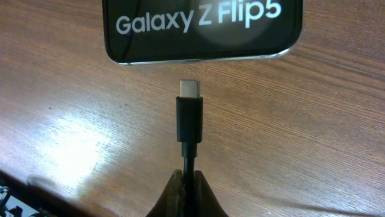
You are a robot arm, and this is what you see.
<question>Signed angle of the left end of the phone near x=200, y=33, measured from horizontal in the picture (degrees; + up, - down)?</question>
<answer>-2</answer>
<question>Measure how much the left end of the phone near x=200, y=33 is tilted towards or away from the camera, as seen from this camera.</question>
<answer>Away by 8 deg</answer>
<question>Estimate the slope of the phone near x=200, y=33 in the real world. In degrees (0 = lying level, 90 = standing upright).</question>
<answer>6 deg</answer>
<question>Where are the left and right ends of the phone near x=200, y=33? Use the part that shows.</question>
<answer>x=104, y=37 and x=301, y=29</answer>
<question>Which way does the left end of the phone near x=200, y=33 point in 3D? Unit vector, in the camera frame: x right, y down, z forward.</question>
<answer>[-0.99, -0.02, 0.15]</answer>
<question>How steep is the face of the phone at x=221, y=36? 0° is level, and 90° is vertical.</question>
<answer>14 deg</answer>
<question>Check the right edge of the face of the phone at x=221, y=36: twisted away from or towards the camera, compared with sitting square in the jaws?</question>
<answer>Towards</answer>
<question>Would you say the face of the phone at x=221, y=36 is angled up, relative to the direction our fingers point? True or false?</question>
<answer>True</answer>
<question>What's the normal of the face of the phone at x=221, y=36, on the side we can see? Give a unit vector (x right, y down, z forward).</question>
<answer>[-0.15, 0.26, -0.95]</answer>
